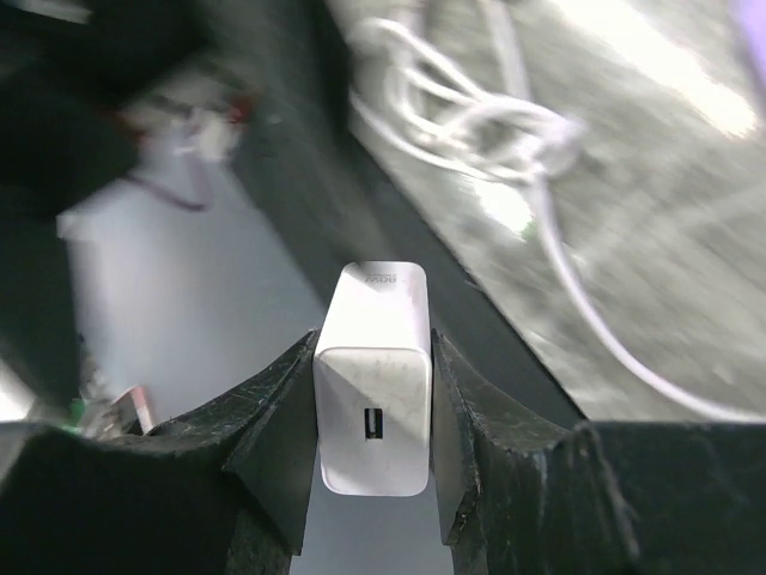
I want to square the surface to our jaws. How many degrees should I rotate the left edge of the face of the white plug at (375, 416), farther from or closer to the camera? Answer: turn it 1° closer to the camera
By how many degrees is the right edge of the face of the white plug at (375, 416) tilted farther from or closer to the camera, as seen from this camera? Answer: 4° closer
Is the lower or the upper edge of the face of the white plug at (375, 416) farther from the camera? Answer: lower
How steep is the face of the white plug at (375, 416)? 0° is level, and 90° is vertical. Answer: 38°
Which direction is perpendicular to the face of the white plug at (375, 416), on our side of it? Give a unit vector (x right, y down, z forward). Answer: x=-0.04, y=0.36, z=-0.93
